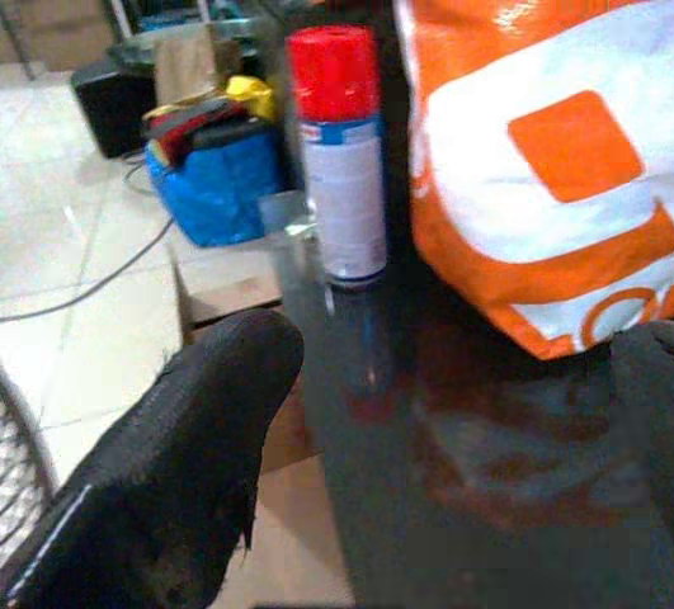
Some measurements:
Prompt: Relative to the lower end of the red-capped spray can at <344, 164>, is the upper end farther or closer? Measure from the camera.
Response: Closer

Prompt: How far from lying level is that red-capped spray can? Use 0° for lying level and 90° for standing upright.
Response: 88 degrees

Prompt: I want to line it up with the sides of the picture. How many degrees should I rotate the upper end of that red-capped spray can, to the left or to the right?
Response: Turn it 7 degrees to the right

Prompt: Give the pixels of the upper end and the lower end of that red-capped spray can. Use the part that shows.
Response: <328, 26> and <358, 286>

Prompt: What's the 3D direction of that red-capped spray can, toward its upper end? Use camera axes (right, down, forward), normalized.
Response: [-0.12, -0.77, -0.63]

